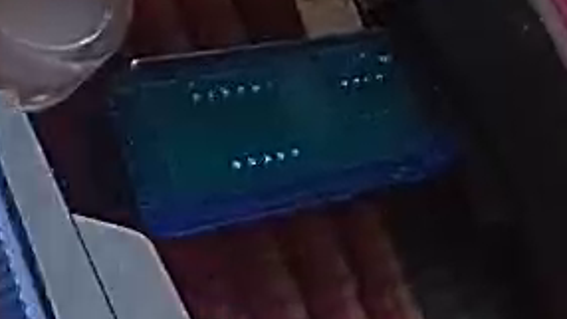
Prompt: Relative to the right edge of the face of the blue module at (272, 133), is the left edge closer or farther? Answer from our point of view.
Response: closer

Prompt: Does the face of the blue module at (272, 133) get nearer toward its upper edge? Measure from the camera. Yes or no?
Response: no

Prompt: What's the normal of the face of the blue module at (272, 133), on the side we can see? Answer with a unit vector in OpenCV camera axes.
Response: (0.59, -0.31, -0.75)

